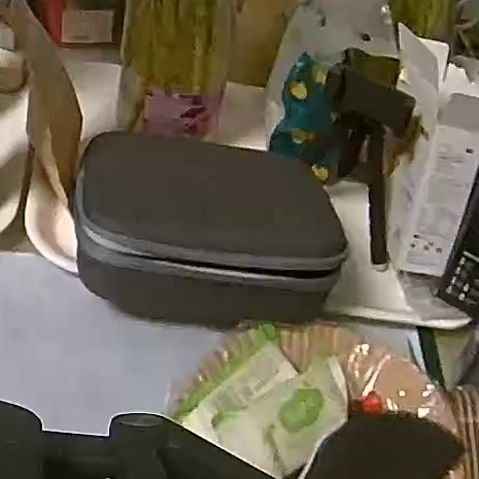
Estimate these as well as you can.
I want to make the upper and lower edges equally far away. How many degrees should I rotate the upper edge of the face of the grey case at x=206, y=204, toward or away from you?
turn it toward me by 56°
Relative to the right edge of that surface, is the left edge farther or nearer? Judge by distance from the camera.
nearer
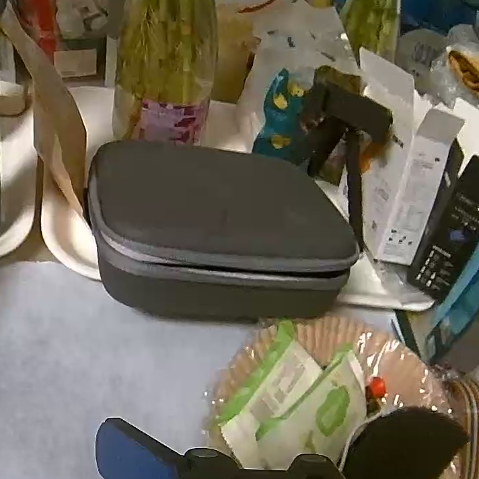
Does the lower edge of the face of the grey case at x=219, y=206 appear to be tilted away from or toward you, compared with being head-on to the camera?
toward me
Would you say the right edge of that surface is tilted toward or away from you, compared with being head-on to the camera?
away from me
